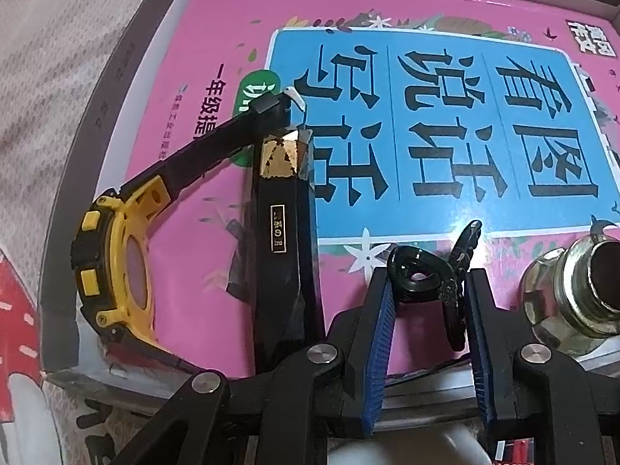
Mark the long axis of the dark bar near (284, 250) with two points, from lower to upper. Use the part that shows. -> (292, 373) and (286, 127)
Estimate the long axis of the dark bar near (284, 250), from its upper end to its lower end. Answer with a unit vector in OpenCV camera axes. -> (0.03, 0.95, -0.30)
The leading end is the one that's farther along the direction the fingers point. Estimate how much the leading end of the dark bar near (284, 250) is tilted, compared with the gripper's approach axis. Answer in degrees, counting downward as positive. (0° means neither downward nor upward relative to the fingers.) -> -50
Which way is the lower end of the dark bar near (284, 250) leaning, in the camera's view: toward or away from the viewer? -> toward the viewer
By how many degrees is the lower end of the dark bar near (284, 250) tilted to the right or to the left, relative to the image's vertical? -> 1° to the right
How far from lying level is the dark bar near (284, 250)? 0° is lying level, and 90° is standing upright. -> 2°
